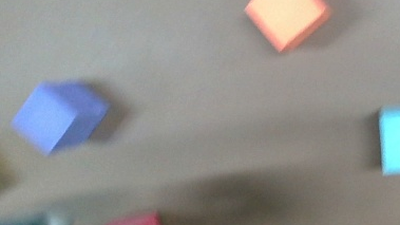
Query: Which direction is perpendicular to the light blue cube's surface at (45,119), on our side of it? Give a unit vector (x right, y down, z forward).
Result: (-0.39, 0.13, -0.91)
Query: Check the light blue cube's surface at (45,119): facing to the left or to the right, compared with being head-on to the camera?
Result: Left
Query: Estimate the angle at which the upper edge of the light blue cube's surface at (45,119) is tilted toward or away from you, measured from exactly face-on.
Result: 10 degrees toward
